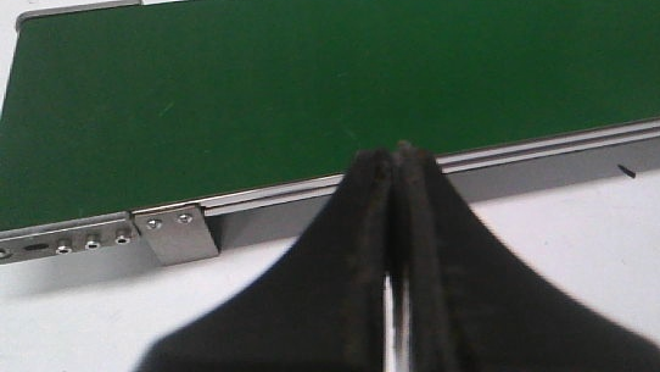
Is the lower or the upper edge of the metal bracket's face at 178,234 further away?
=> Lower
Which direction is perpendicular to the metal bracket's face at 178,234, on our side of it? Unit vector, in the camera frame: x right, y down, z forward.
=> x=0.15, y=0.87, z=-0.47
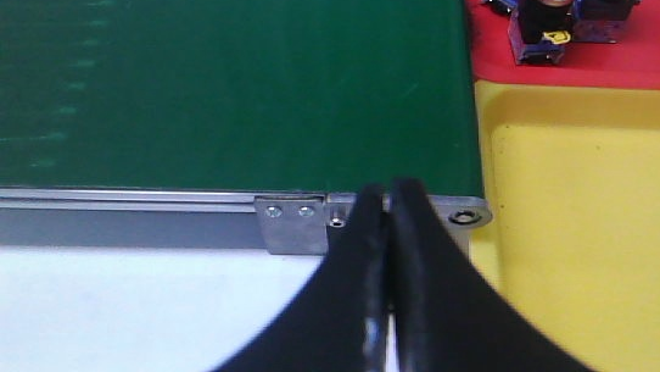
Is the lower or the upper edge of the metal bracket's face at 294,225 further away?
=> Lower
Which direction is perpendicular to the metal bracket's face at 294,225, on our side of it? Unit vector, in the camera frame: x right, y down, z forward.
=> x=-0.07, y=0.89, z=-0.45
